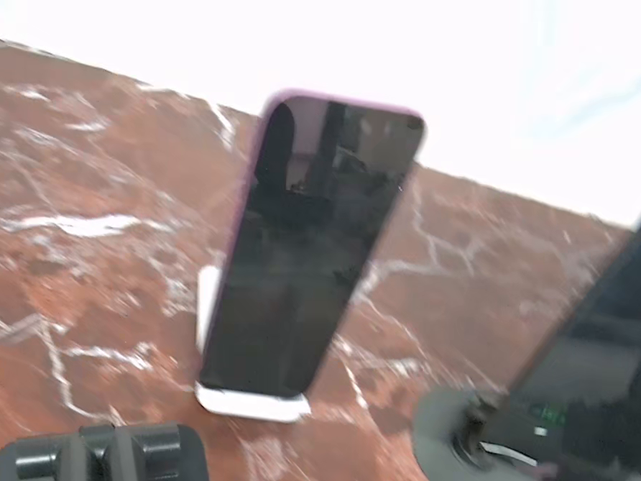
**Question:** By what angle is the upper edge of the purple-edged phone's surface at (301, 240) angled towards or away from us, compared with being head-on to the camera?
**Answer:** towards by 26°

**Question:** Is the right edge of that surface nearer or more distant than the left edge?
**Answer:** more distant

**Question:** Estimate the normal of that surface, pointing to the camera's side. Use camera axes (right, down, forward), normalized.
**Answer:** (0.24, 0.43, -0.87)

